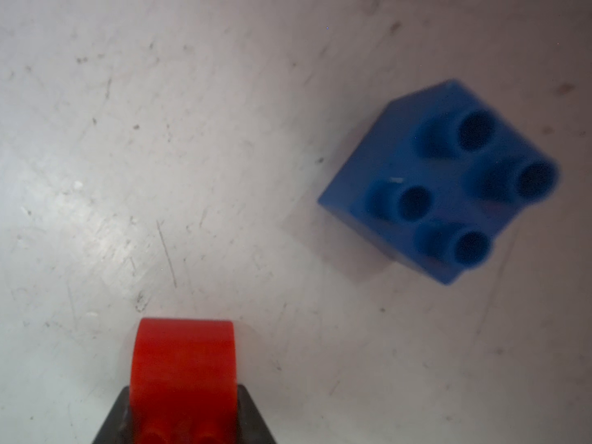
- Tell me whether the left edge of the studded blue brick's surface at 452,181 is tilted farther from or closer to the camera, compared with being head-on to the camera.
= Closer.
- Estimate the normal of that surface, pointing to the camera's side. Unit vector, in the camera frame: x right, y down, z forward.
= x=0.24, y=0.17, z=-0.96
